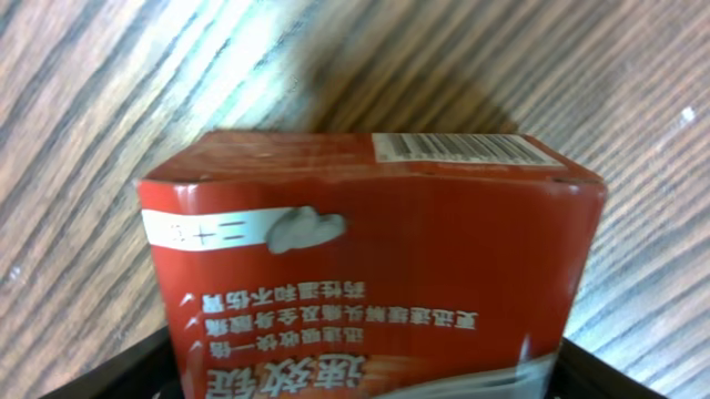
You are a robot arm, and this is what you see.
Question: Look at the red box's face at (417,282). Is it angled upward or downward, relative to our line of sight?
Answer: Downward

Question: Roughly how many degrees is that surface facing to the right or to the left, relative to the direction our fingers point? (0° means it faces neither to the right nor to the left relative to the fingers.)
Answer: 1 deg to the left

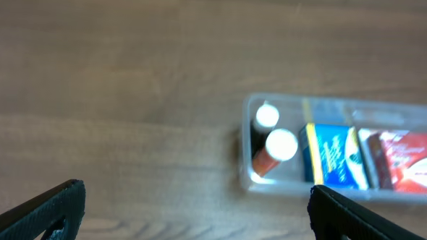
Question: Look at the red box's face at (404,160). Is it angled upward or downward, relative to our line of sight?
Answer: Upward

